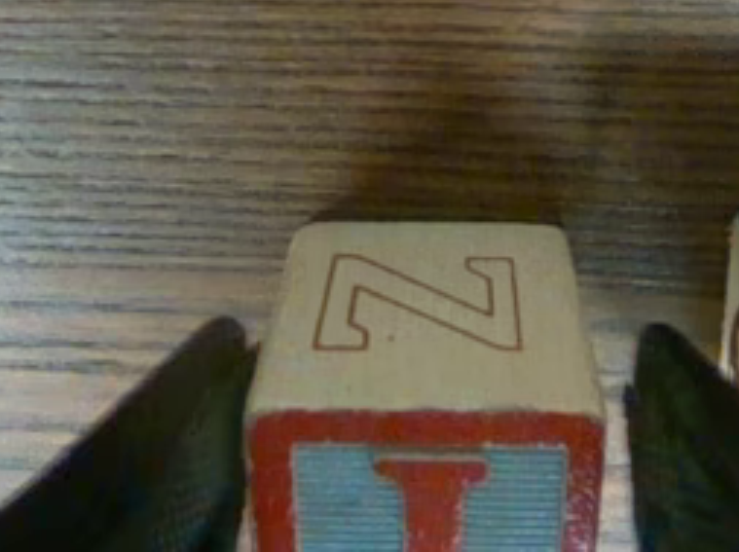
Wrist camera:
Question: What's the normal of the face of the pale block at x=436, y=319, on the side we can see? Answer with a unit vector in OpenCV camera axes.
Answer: [-0.03, -0.84, -0.54]

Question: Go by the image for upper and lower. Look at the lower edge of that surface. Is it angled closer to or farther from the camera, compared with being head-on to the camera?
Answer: Closer to the camera.

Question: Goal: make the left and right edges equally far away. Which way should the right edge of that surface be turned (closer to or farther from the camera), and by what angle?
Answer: 0°.

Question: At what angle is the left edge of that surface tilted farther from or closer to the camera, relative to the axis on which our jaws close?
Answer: 0°.

